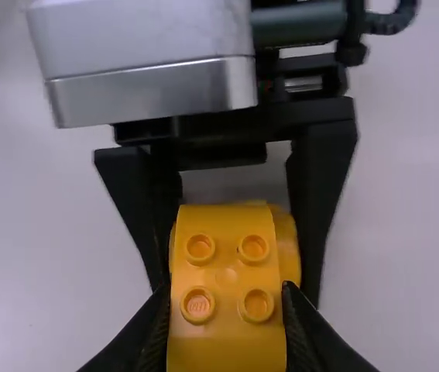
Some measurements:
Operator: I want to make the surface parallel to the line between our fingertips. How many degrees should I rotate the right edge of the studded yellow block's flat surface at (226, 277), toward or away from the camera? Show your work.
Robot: Normal (right, down, forward): [-0.02, -0.46, -0.89]
Line between the fingertips: [1.00, -0.01, -0.02]
Result: Turn it toward the camera by 1 deg.
